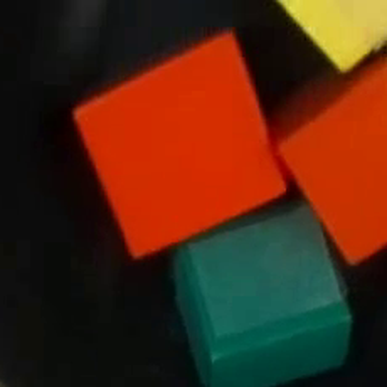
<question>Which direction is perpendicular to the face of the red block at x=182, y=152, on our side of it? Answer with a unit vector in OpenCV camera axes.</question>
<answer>[0.01, 0.18, -0.98]</answer>
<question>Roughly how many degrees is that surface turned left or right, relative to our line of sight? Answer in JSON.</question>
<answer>{"direction": "none", "degrees": 0}</answer>
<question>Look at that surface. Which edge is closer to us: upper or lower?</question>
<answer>upper</answer>
